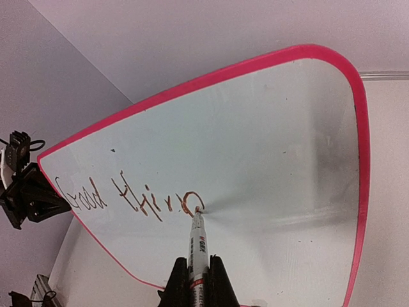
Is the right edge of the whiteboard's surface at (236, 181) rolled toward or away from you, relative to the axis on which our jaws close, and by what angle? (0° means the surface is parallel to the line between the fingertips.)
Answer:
Toward by 23 deg
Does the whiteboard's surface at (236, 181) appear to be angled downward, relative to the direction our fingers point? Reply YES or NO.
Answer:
YES
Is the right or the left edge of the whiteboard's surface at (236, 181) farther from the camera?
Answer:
Left
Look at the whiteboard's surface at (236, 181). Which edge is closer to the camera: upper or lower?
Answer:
Upper
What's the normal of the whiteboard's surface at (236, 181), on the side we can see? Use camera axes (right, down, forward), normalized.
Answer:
[-0.37, 0.53, -0.76]
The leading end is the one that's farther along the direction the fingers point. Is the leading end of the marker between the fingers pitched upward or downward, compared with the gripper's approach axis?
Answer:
Down
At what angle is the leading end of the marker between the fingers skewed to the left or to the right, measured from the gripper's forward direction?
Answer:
Right by 1 deg
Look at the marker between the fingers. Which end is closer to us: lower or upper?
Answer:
Lower
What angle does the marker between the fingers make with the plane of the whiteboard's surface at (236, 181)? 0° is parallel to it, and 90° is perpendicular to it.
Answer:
56 deg
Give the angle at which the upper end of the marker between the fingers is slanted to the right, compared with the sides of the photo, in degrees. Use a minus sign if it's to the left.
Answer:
2
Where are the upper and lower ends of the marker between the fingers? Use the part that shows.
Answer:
(199, 206) and (196, 306)
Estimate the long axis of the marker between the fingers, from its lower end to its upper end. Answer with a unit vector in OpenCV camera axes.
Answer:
[-0.01, -0.15, 0.99]
